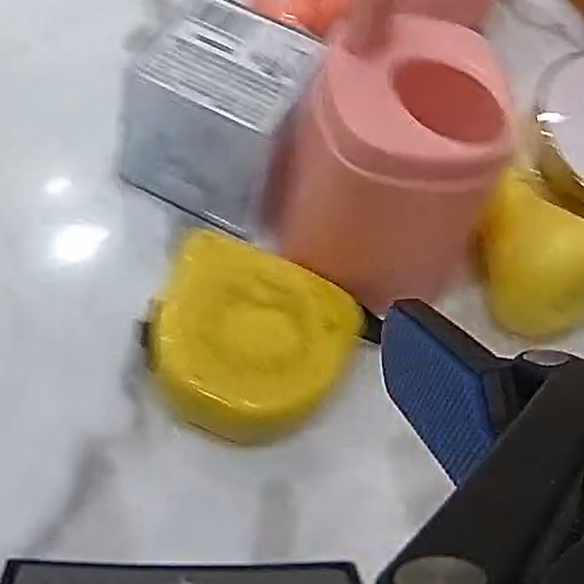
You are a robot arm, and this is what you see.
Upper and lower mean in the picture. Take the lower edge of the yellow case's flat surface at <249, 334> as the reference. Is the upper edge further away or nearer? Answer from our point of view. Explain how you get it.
Normal (right, down, forward): x=0.14, y=-0.43, z=-0.89
Result: Further away
